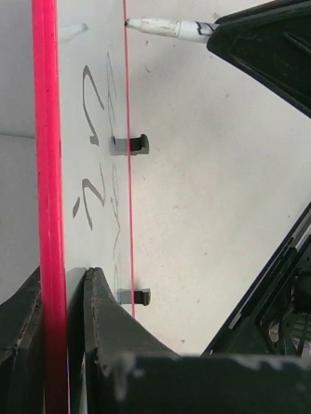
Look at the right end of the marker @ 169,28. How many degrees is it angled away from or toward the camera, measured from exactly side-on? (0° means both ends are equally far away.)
Toward the camera by 5°.

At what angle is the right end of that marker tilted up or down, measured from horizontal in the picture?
Down by 8°.

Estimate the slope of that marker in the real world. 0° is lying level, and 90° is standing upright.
44°.

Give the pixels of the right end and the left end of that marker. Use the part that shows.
215,34 and 125,22

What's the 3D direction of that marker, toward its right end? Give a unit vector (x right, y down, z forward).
(0.97, 0.22, -0.03)

